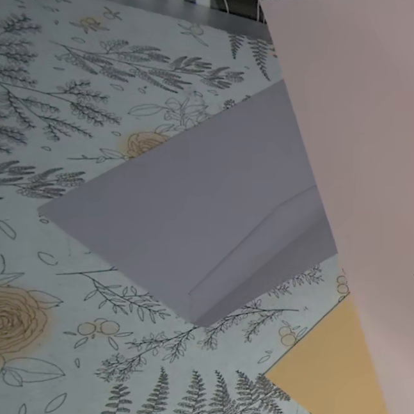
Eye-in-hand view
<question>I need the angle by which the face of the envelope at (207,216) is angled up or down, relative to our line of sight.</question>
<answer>20 deg up</answer>
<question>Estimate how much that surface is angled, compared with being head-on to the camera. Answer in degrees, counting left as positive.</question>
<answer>-4</answer>
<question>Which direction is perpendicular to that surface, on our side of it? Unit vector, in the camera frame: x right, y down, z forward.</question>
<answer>(0.07, -0.35, -0.93)</answer>
